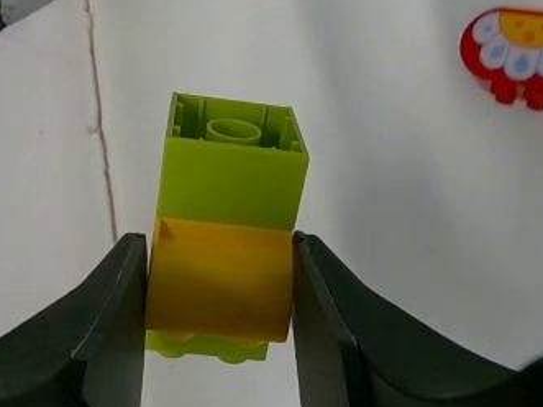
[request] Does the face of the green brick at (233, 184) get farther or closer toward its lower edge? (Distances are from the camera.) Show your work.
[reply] Normal (right, down, forward): [0.10, 0.40, -0.91]
Result: farther
